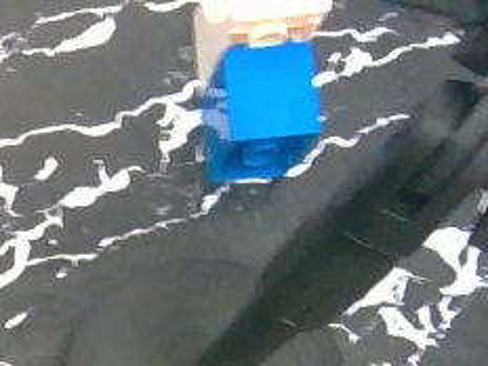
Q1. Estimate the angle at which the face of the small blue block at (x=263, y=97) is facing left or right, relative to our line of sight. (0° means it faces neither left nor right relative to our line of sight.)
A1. 17 deg right

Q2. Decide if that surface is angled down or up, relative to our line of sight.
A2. up

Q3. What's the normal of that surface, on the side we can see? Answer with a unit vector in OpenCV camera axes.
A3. (0.25, -0.45, -0.86)

